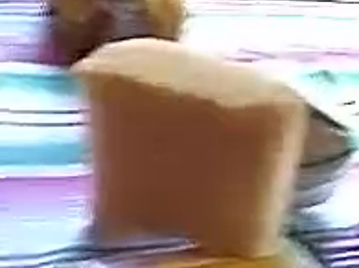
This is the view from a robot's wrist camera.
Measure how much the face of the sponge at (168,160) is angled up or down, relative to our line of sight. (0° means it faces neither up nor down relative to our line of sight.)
22 degrees down
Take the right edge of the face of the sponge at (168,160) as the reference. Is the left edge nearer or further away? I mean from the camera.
further away
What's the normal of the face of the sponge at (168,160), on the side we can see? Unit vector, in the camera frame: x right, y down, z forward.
x=-0.36, y=0.33, z=-0.88
